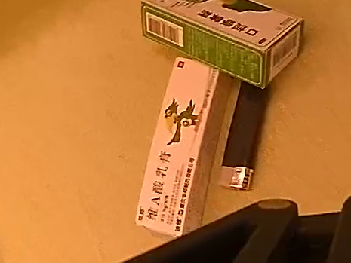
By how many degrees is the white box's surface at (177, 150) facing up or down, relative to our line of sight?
Up by 17°
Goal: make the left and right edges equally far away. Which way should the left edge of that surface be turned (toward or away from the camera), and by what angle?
Turn it toward the camera by 24°
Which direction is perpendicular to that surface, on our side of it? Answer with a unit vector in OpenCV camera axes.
(-0.39, -0.31, -0.87)
